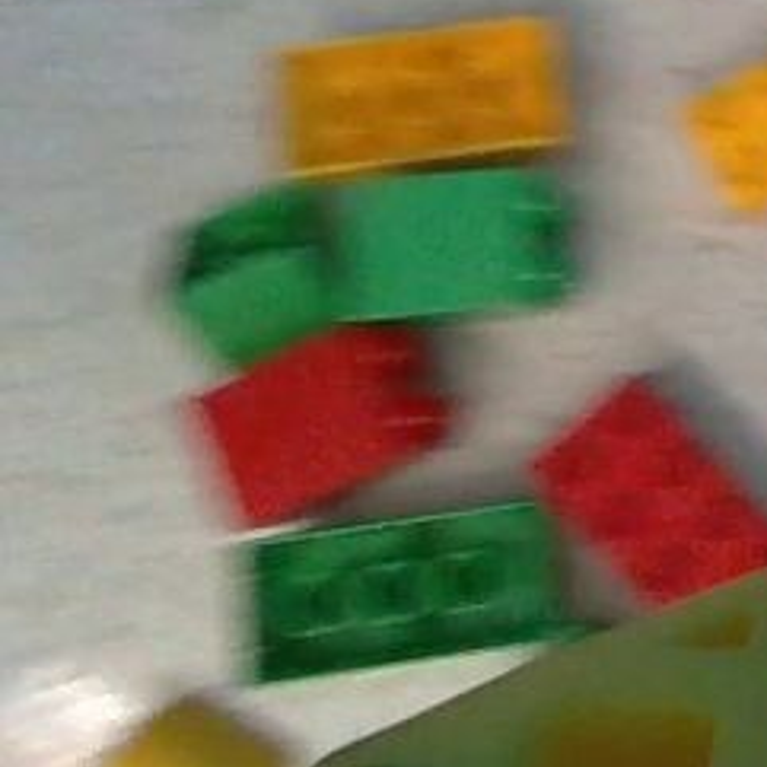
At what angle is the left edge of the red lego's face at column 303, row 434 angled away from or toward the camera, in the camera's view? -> Away by 26°.
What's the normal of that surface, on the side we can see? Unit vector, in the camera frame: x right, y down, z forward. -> [-0.39, -0.02, -0.92]
